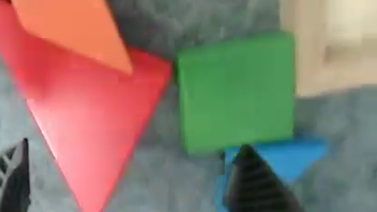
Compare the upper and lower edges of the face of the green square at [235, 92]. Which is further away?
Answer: The lower edge.
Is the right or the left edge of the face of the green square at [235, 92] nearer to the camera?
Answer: The left edge.
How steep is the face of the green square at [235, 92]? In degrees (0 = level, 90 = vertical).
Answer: 2°.
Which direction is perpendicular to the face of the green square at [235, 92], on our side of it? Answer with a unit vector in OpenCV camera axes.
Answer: [0.22, 0.33, -0.92]
